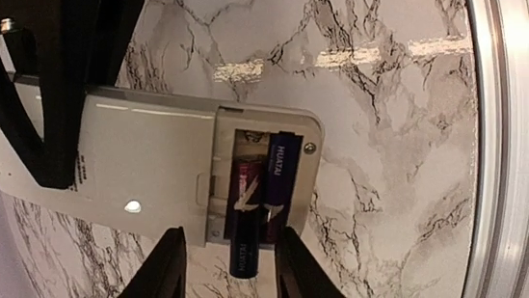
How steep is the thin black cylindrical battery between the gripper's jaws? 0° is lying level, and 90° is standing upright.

12°.

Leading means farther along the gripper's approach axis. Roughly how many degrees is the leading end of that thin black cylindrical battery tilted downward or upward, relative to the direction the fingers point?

Upward by 58°.

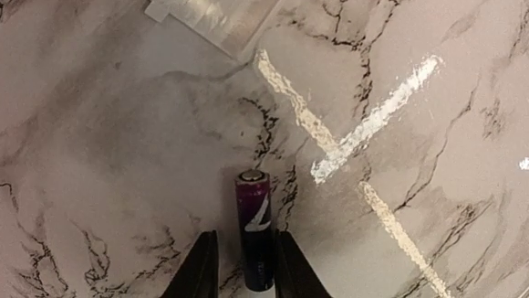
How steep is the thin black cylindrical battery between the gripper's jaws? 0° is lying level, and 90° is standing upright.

1°.

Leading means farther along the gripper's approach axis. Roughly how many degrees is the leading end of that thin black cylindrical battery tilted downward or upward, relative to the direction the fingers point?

Upward by 71°.

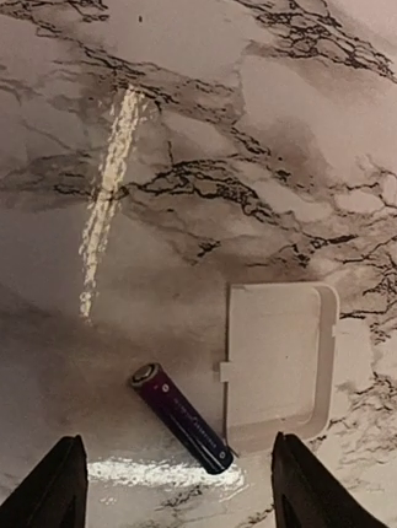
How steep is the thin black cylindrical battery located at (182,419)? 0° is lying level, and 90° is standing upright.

1°.

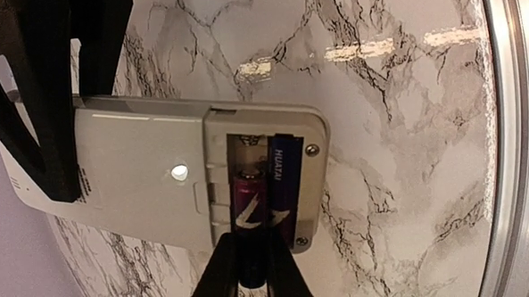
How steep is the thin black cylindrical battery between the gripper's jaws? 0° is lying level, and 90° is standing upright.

10°.

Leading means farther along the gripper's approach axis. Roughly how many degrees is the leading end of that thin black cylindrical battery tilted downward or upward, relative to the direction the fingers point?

Upward by 63°.

